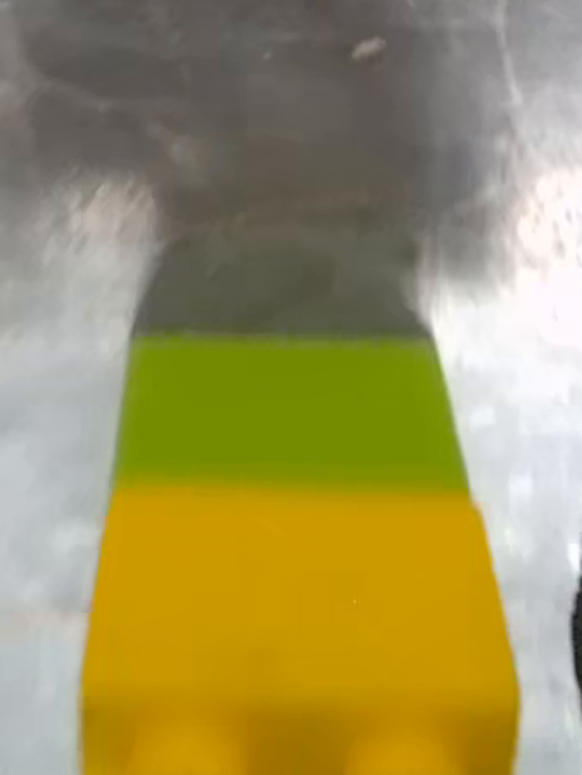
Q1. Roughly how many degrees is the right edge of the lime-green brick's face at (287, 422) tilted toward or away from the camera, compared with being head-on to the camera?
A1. Away by 4°

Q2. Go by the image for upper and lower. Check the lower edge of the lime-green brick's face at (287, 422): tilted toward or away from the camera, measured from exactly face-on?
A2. Toward

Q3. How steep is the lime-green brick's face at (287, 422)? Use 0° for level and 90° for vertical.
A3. 89°

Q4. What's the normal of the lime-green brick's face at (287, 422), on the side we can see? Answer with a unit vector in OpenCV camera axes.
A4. x=0.05, y=-0.81, z=-0.59

